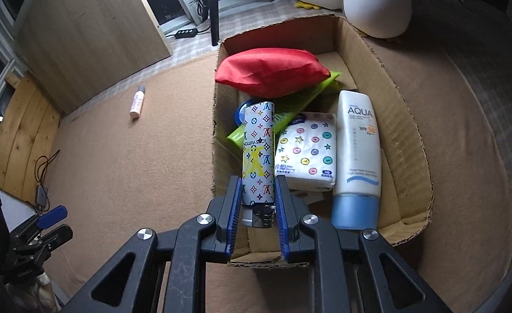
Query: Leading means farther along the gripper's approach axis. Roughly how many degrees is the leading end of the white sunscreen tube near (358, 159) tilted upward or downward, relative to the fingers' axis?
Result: Upward by 47°
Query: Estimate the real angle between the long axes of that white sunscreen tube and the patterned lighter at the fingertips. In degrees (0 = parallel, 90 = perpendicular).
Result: 13°
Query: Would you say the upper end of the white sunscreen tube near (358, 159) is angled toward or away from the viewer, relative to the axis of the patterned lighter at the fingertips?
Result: Away from the viewer
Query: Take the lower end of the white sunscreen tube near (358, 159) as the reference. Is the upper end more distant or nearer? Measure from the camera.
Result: More distant
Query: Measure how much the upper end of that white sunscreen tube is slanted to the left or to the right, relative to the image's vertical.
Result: To the right by 1°
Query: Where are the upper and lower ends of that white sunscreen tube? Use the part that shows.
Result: (354, 89) and (353, 229)
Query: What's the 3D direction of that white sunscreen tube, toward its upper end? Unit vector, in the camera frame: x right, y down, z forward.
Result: (0.22, -0.91, 0.34)
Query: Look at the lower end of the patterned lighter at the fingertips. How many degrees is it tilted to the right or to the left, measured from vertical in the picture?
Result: To the left by 1°
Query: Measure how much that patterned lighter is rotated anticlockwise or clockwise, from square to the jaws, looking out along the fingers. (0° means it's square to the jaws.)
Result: Clockwise by 2°
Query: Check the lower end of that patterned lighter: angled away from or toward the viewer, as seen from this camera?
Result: Toward the viewer
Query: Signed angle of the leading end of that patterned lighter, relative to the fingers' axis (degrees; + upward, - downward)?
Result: 53
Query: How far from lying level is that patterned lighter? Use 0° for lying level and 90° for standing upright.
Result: 6°
